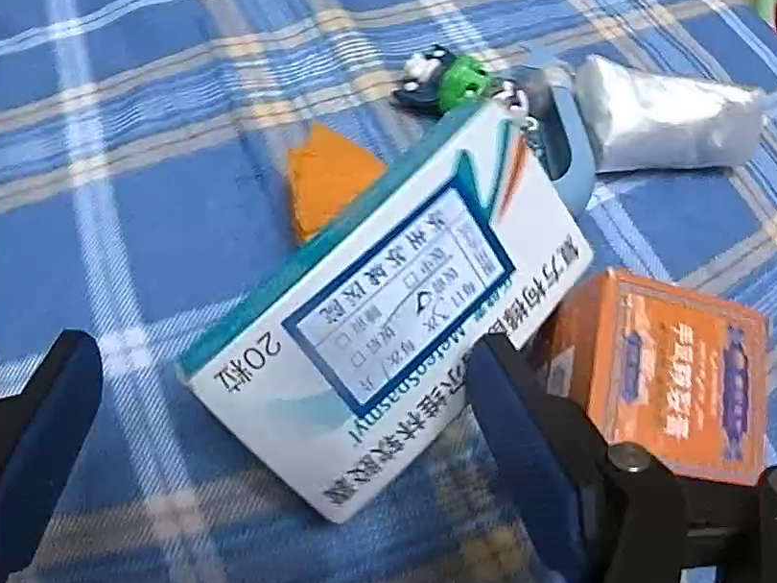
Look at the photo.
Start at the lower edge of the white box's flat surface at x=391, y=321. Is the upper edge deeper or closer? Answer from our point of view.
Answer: Closer
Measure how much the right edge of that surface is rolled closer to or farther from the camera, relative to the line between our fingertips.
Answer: Farther by 9 degrees
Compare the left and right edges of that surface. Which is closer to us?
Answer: Left
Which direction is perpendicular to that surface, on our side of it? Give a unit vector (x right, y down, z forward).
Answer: (0.33, 0.11, -0.94)
